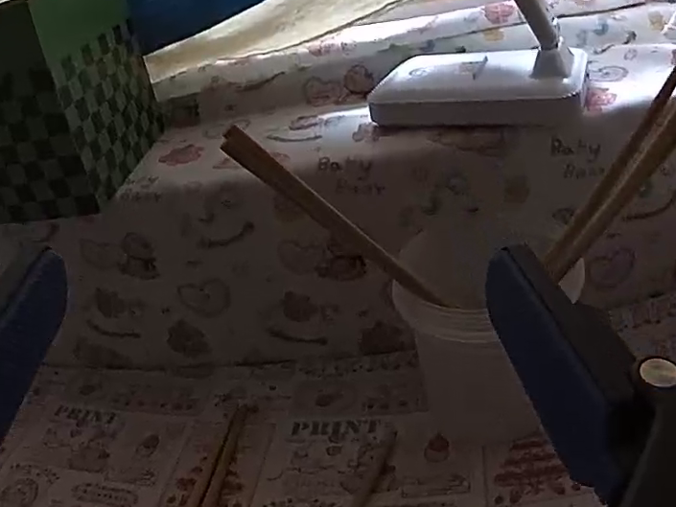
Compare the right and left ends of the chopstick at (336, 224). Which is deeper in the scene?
The right end
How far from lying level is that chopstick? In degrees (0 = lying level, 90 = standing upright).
54 degrees
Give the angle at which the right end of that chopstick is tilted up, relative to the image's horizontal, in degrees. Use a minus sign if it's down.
-38
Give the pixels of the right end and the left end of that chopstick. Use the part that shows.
(449, 312) and (224, 133)
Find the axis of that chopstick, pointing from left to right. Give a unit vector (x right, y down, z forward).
x=0.73, y=0.57, z=0.39
